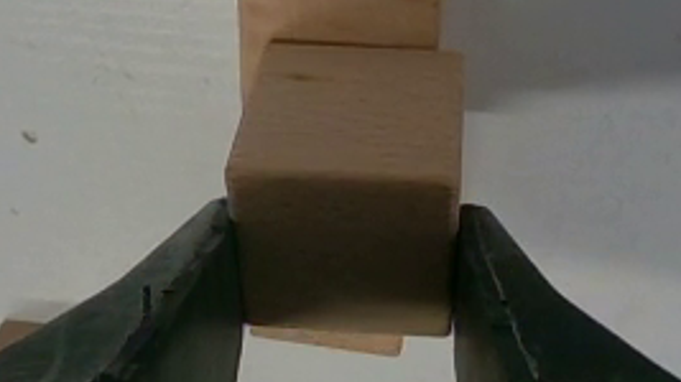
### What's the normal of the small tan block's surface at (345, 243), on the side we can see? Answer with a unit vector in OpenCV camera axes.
x=-0.14, y=0.65, z=-0.74

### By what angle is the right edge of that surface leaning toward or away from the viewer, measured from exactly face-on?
toward the viewer by 11 degrees

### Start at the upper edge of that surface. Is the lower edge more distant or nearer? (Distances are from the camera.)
more distant

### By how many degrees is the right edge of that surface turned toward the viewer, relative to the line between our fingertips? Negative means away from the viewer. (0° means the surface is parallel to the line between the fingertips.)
5

